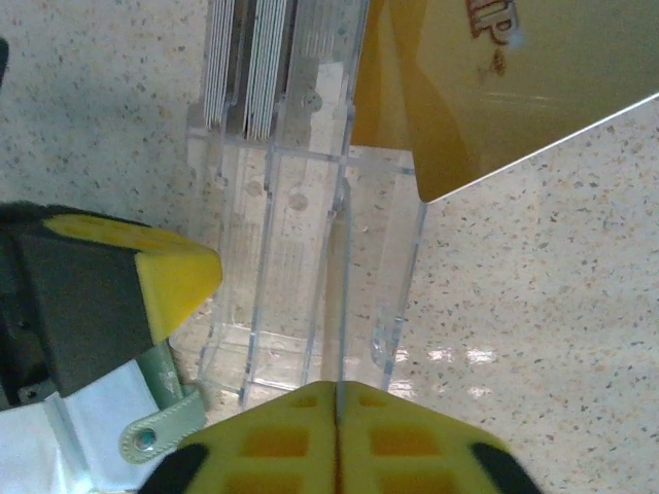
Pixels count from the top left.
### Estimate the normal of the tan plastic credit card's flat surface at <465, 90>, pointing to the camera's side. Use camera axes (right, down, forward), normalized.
x=-0.86, y=0.01, z=-0.51

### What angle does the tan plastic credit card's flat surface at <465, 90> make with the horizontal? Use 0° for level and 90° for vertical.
52°

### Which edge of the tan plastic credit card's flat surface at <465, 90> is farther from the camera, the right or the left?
the left edge

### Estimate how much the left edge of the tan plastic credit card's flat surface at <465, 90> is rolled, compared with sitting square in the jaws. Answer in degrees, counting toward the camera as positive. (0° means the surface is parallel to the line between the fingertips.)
-58

